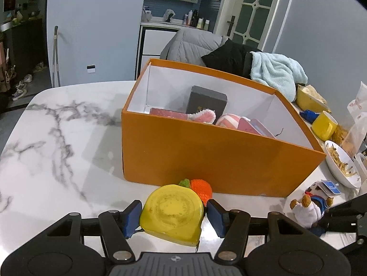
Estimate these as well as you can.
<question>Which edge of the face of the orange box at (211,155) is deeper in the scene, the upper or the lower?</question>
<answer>Lower.</answer>
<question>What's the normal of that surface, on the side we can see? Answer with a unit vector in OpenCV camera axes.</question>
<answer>[0.01, 0.64, -0.77]</answer>
